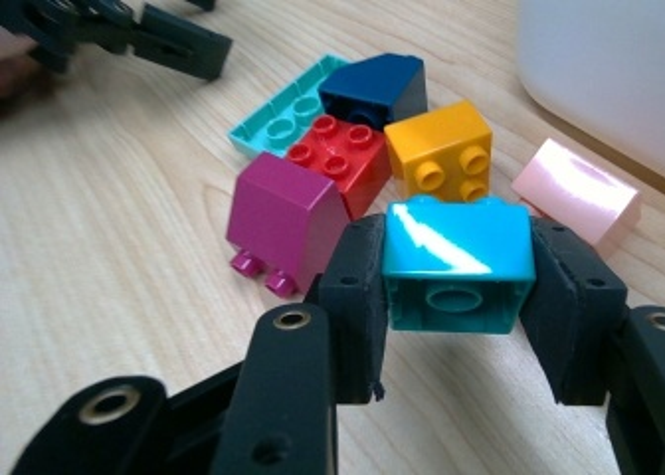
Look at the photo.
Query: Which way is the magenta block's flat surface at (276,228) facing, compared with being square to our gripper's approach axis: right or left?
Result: Left.
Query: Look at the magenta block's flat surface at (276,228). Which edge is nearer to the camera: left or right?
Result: Right.
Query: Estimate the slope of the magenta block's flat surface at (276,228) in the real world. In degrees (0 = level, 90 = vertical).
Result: 47 deg.
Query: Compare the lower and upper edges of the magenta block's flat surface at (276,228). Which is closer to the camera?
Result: Upper.
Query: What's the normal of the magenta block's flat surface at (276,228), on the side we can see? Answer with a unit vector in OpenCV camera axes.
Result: x=-0.58, y=0.17, z=-0.80
